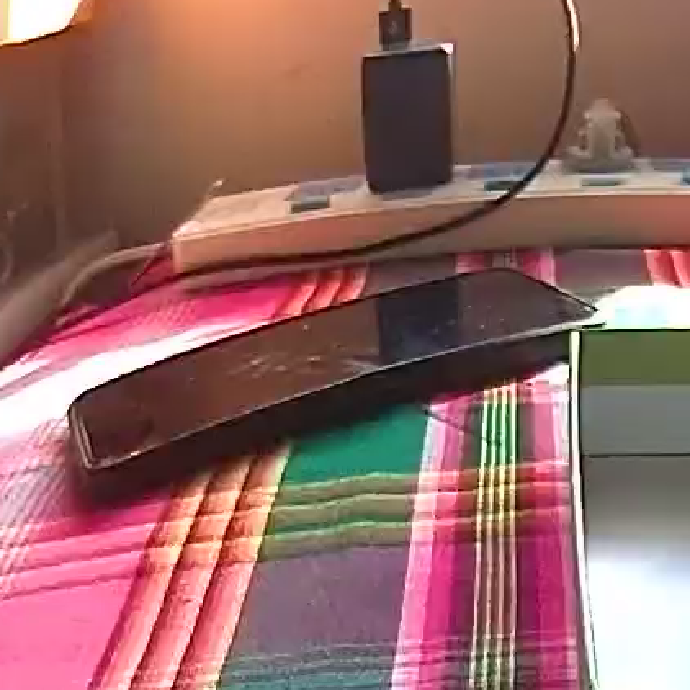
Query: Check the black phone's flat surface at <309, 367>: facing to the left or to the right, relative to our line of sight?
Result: left
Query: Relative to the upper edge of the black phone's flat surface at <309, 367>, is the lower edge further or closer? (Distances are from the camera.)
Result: closer
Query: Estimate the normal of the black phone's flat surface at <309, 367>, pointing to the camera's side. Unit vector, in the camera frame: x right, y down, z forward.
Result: x=-0.14, y=-0.93, z=-0.35
